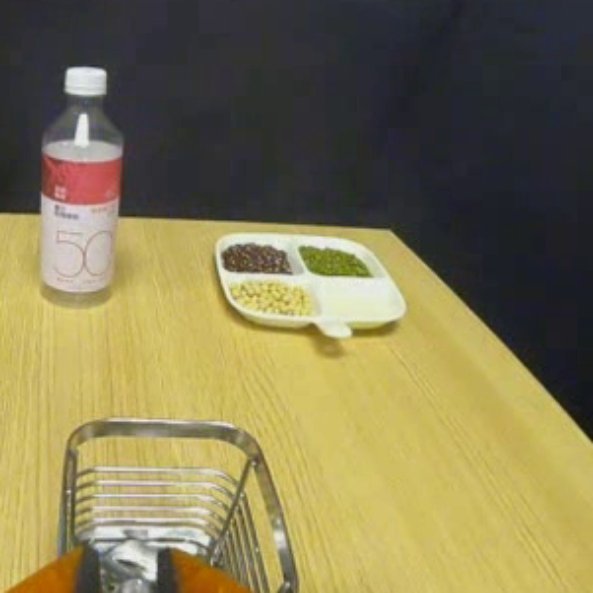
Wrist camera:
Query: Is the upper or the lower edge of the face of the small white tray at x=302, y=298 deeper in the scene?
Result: The upper edge
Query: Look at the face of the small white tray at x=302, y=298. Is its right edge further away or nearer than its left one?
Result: Further away
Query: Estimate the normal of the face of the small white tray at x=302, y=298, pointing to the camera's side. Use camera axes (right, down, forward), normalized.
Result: x=0.14, y=-0.85, z=-0.51
